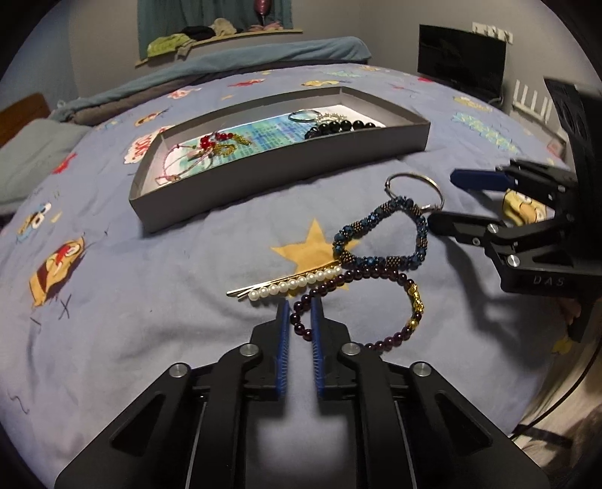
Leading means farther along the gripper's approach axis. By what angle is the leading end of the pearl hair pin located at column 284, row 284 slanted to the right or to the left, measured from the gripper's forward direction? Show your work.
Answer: Ends: right column 341, row 268; left column 227, row 298
Axis, left to right (right, down, forward): [0.94, -0.22, 0.25]
Fingers: [-0.01, -0.25, 0.97]
Result: 73 deg right
